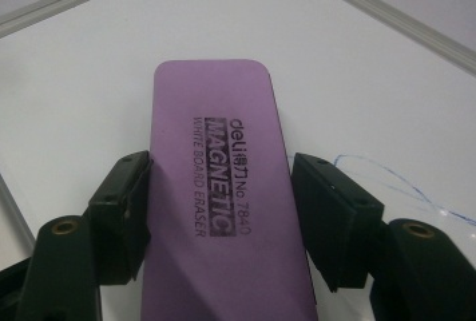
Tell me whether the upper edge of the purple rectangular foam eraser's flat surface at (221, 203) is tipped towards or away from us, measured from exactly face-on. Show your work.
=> Normal (right, down, forward): x=0.13, y=-0.46, z=-0.88
Result: Away from us.
